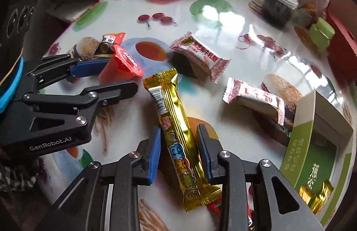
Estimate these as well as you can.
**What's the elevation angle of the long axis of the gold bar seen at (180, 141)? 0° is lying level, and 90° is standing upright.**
1 degree

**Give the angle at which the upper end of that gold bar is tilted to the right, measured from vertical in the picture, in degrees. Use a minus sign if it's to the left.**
-18

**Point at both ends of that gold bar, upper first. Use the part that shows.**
(159, 72) and (203, 208)

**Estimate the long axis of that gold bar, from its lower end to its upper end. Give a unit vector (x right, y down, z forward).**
[-0.30, -0.93, 0.22]

